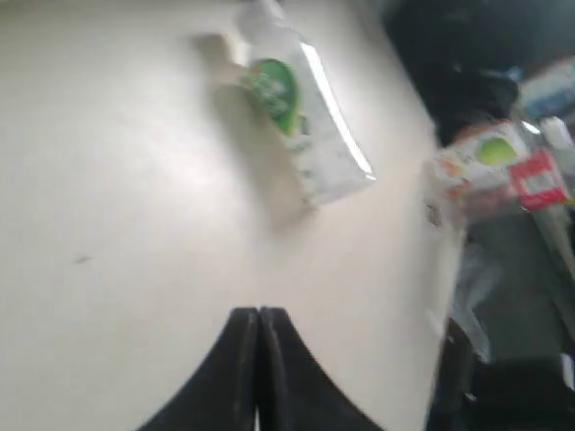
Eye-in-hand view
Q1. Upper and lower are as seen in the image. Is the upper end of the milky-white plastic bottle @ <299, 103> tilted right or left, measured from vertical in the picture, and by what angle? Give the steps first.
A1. Ends: upper <249, 2>; lower <345, 196>
Result: left by 26 deg

